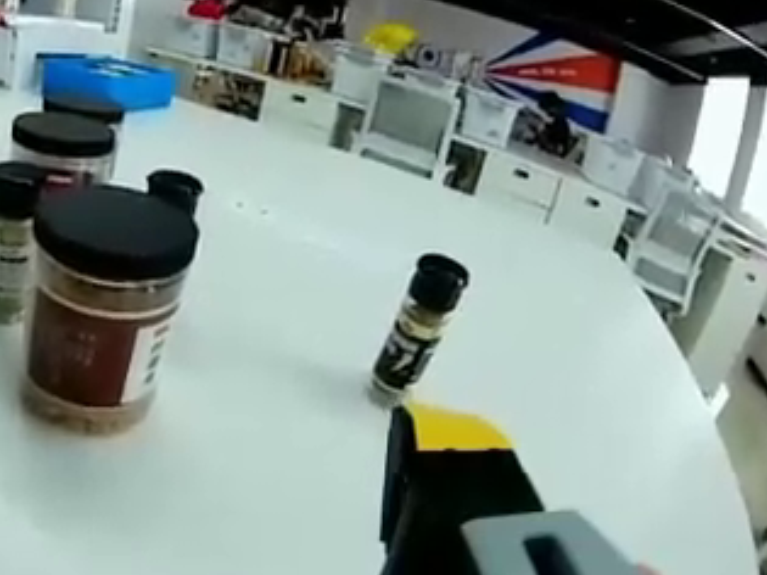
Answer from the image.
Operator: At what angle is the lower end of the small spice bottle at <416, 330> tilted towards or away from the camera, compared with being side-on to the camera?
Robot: 26 degrees away from the camera
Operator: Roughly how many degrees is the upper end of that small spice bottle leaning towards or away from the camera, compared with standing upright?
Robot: 0 degrees
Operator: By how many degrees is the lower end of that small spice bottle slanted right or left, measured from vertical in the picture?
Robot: 26 degrees left
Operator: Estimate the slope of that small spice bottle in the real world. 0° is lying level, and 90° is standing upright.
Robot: 90 degrees
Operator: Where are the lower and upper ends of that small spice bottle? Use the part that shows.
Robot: <379, 401> and <449, 258>
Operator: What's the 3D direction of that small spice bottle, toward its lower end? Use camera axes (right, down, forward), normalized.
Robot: x=-0.35, y=0.85, z=0.38
